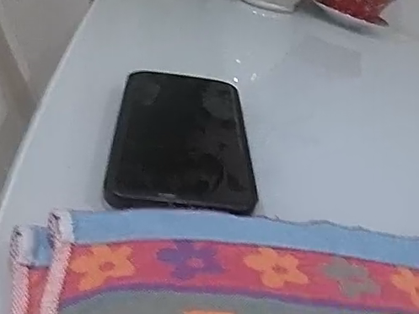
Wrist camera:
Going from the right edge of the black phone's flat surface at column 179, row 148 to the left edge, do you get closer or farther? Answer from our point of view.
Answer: Closer.
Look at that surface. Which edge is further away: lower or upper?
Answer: Upper.
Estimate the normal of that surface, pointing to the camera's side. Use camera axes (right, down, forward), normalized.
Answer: [0.22, -0.83, -0.51]
